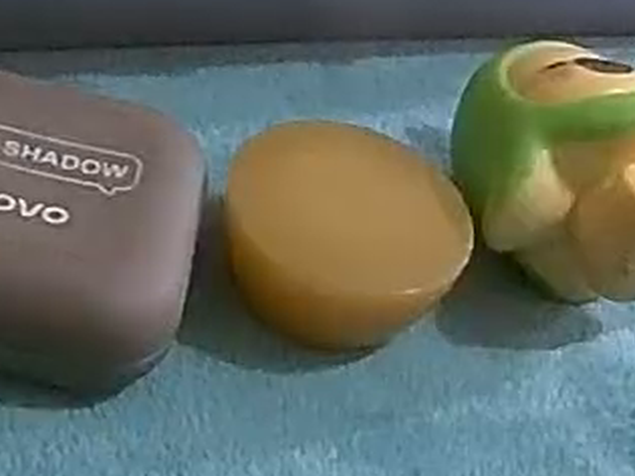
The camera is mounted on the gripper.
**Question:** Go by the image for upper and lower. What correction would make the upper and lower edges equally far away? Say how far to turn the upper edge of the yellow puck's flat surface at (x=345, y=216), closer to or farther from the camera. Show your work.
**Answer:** Normal (right, down, forward): [0.28, -0.68, -0.68]
Result: turn it closer to the camera by 46°

